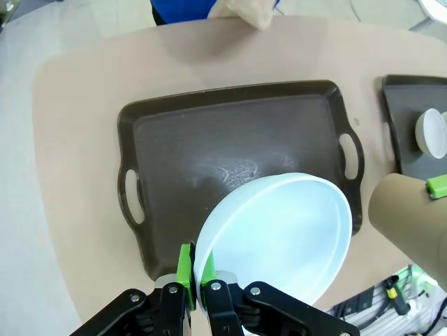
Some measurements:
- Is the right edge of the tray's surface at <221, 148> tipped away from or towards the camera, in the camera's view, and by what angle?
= away by 8°
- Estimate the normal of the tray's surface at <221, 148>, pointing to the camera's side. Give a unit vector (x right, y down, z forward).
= [0.14, -0.04, -0.99]
